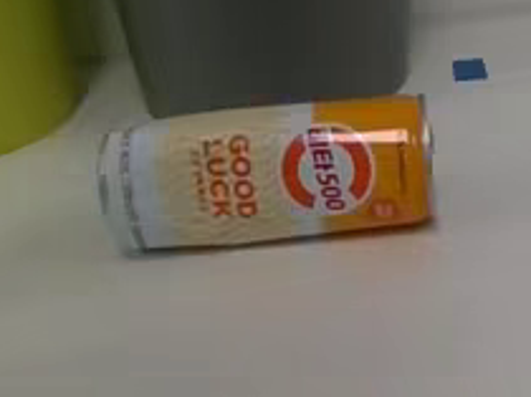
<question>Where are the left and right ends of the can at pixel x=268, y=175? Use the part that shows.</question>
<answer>x=101, y=199 and x=432, y=151</answer>
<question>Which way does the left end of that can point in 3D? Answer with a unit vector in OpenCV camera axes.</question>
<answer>[-0.98, 0.14, 0.14]</answer>
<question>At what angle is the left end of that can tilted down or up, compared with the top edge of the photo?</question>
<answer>8 deg down.</answer>
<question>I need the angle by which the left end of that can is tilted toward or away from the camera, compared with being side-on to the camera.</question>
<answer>8 deg away.</answer>
